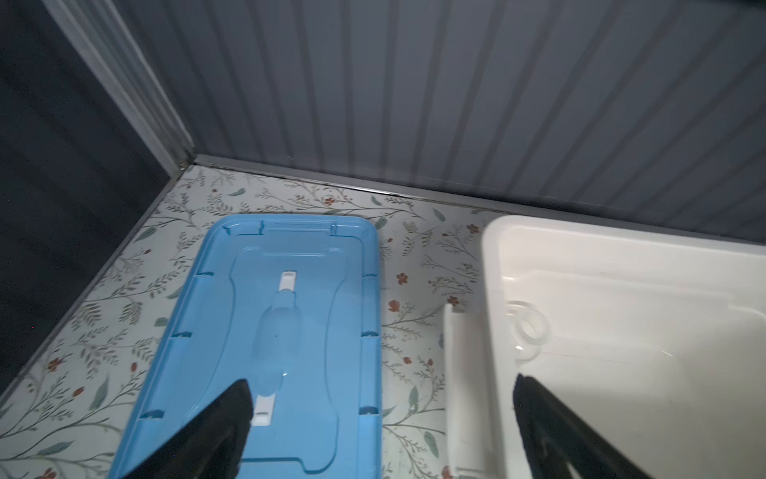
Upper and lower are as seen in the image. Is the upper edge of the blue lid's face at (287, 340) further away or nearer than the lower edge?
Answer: Further away
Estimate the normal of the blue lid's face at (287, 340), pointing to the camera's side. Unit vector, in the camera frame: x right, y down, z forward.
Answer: x=0.06, y=-0.57, z=-0.82
